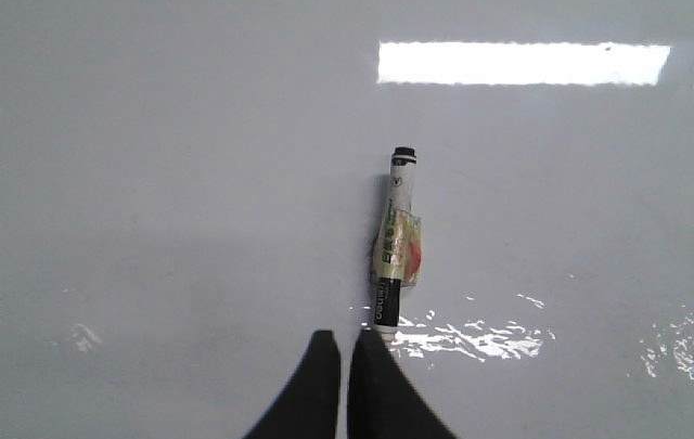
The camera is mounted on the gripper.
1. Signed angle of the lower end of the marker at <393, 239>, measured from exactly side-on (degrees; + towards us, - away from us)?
3
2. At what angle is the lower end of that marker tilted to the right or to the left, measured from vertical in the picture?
6 degrees left
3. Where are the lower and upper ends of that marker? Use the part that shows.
<384, 332> and <403, 146>
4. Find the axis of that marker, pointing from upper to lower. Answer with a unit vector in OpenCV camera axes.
[-0.11, 0.99, -0.09]
